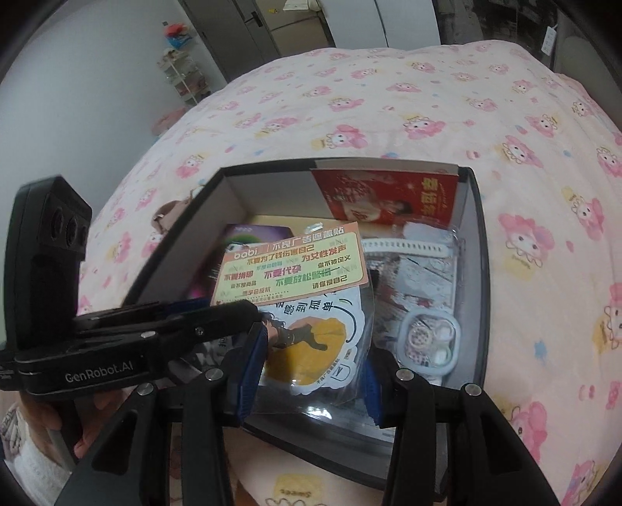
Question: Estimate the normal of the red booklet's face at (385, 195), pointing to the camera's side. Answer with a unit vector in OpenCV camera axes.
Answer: x=-0.31, y=0.87, z=-0.38

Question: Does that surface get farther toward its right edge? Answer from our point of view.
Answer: No

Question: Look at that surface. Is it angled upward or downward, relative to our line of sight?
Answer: Down

